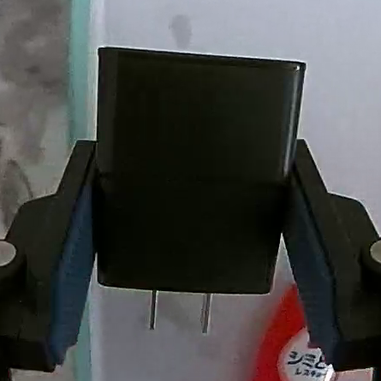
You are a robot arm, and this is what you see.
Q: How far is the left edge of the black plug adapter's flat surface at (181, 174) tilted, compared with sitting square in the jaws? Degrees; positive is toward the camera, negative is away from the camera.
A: -1
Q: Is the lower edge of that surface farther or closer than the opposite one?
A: farther
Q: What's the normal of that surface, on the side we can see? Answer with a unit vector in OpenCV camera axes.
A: [0.00, 0.35, -0.94]
